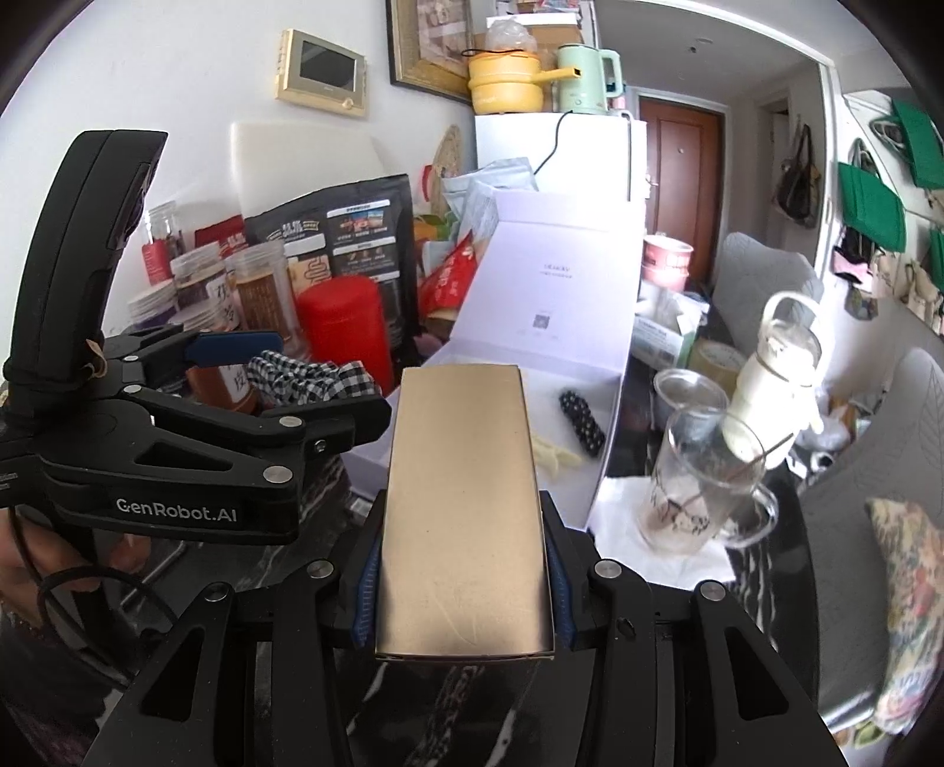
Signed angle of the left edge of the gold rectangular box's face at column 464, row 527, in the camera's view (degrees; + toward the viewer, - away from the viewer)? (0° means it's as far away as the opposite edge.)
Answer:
-1
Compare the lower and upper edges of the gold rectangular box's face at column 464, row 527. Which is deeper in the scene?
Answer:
the upper edge
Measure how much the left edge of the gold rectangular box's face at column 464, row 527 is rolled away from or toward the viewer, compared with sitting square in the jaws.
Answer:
away from the viewer by 2°
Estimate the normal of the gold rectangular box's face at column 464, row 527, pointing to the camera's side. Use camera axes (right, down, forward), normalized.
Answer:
x=-0.01, y=-0.68, z=-0.74
